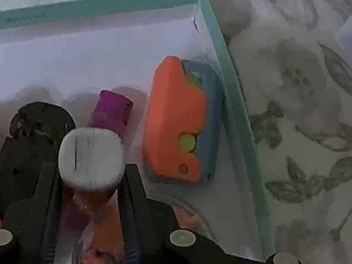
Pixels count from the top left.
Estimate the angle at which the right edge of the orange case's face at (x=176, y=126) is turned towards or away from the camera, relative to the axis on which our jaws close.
1° towards.

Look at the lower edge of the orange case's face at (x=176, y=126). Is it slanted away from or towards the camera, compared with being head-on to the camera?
Towards.

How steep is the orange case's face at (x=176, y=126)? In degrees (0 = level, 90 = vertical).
3°.

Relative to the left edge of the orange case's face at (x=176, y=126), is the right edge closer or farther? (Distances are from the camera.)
Farther.

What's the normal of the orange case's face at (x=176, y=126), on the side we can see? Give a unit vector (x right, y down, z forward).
(0.24, -0.28, -0.93)

